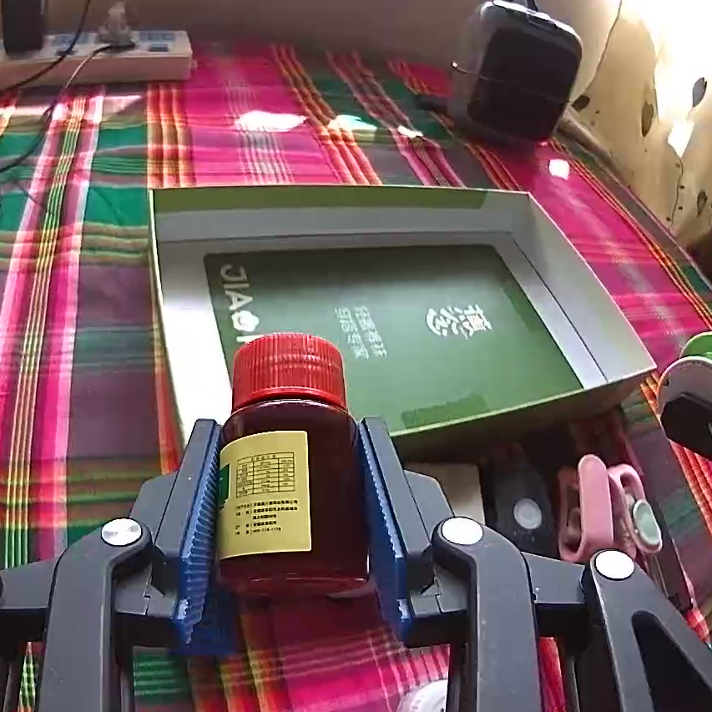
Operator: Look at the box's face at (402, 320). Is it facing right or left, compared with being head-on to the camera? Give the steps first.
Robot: Normal (right, down, forward): x=0.28, y=-0.59, z=-0.76
Result: Right
